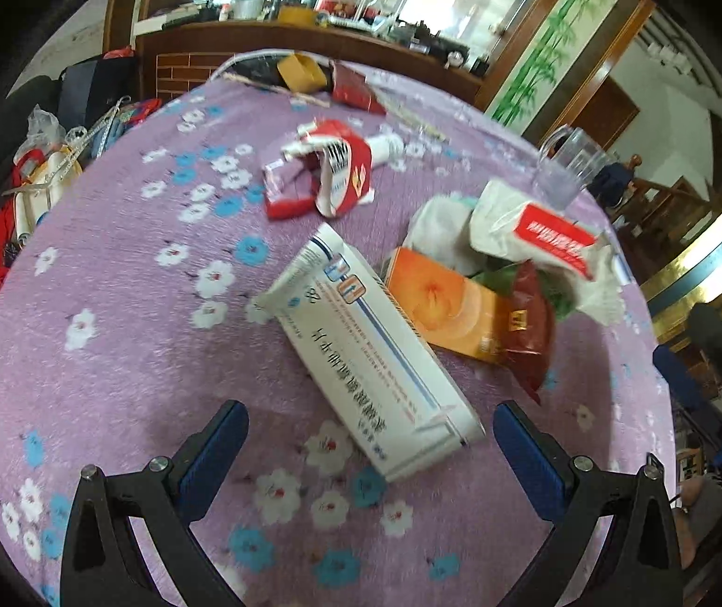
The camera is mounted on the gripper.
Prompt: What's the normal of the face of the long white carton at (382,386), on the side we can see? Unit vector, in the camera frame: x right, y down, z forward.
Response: x=-0.25, y=-0.18, z=-0.95

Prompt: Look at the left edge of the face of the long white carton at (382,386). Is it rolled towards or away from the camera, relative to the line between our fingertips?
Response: away from the camera

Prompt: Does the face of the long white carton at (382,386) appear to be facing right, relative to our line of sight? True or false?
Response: false

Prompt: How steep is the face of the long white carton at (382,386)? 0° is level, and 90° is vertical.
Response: 37 degrees

